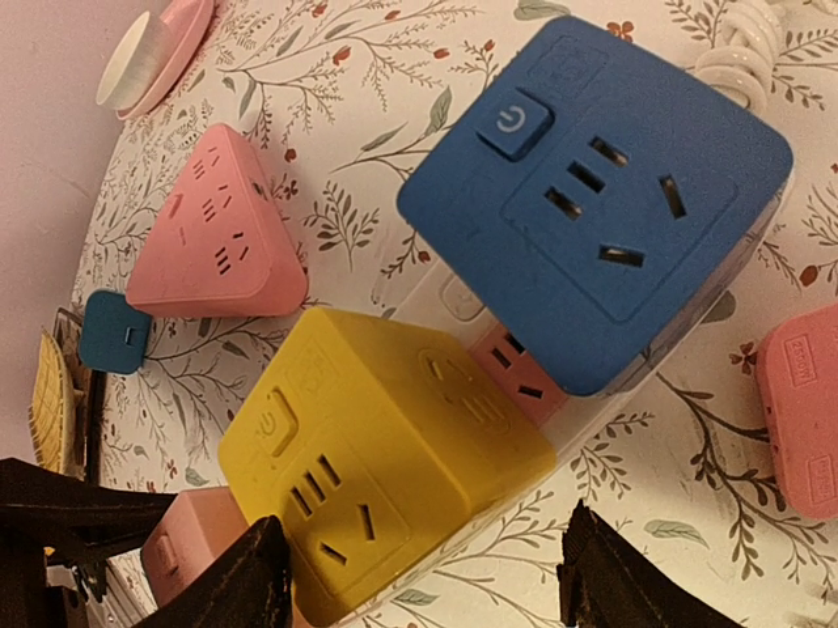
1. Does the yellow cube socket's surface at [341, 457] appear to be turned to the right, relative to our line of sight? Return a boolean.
false
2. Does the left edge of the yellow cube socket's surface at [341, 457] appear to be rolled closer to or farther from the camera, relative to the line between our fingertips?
farther from the camera
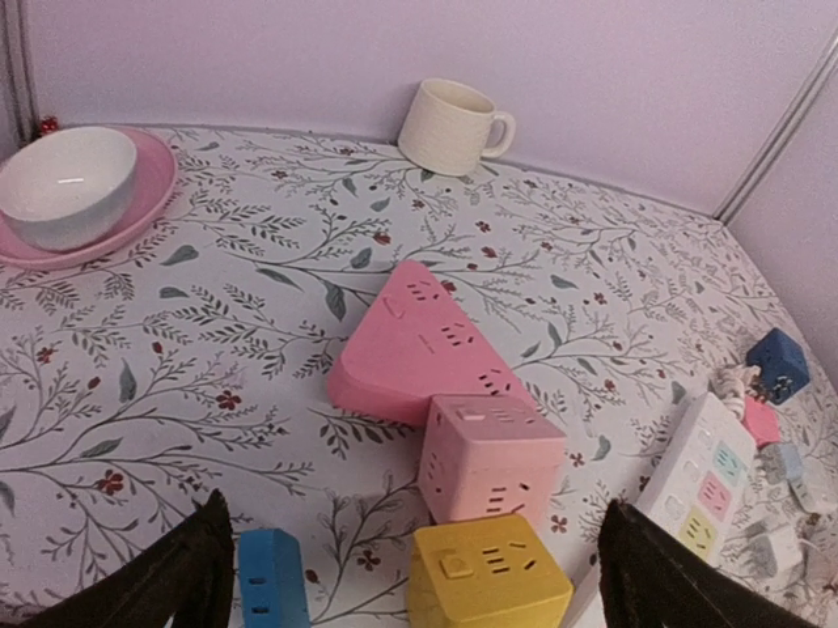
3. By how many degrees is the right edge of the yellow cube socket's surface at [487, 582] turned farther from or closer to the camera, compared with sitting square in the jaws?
farther from the camera by 5 degrees
